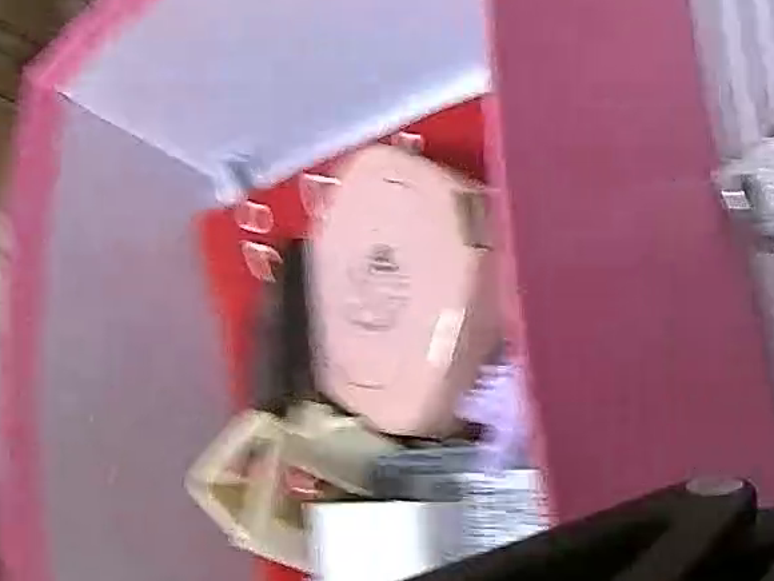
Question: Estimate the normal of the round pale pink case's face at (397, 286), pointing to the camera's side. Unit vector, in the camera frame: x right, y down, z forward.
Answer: [-0.72, -0.14, -0.68]

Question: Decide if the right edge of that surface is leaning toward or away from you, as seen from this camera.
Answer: toward me

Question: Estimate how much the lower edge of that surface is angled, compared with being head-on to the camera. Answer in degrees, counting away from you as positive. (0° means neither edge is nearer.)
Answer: -11

